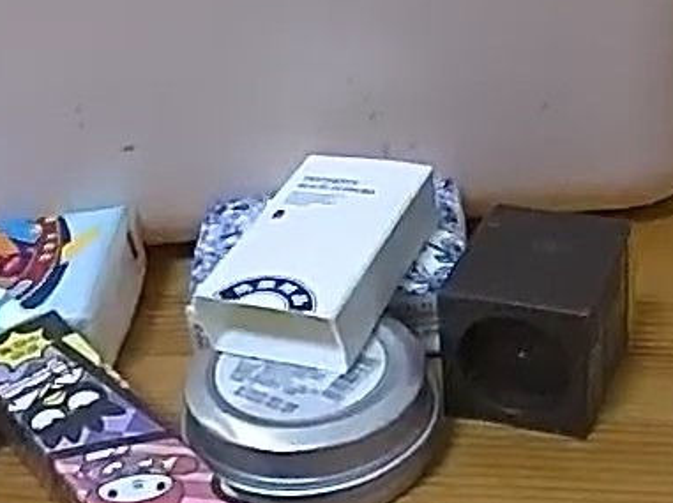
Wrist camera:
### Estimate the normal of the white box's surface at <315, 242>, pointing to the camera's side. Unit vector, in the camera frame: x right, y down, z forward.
x=-0.10, y=-0.83, z=-0.55

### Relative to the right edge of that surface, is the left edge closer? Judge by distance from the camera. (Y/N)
N

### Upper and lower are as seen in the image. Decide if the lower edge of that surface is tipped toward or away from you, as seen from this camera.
Toward me

